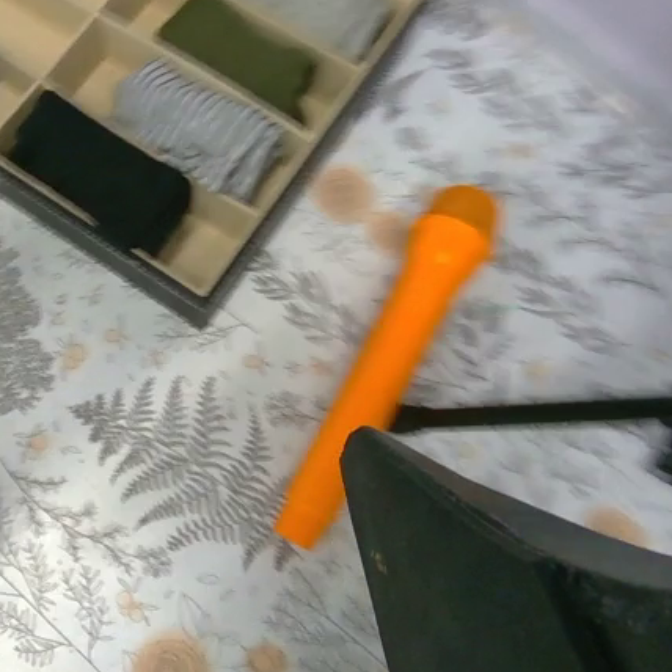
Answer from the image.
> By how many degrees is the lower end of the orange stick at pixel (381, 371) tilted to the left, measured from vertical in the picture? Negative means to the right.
30
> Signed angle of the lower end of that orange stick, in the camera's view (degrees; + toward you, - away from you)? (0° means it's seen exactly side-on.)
14
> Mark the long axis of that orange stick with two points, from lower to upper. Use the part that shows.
(284, 537) and (483, 191)
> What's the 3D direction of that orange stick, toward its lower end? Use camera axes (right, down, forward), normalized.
[-0.48, 0.85, -0.24]
